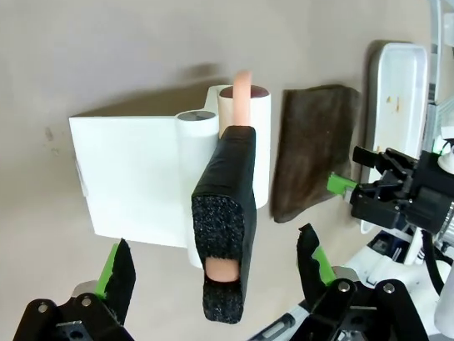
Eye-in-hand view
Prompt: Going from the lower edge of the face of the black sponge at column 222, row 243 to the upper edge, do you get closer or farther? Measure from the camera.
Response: Closer

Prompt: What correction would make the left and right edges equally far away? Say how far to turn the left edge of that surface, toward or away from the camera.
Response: Turn it 8 degrees toward the camera

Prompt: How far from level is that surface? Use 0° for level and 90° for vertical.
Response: 43 degrees

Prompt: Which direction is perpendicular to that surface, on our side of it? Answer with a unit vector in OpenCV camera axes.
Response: (-0.09, 0.42, -0.90)

